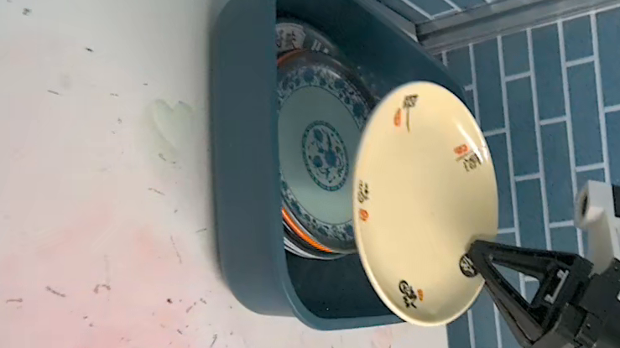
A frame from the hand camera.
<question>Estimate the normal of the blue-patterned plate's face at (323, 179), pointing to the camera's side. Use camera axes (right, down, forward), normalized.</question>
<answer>[0.77, -0.20, -0.61]</answer>
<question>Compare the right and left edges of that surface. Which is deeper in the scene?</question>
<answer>The right edge</answer>
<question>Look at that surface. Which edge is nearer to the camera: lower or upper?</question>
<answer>The lower edge</answer>
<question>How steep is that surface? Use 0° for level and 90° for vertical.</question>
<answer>4 degrees</answer>
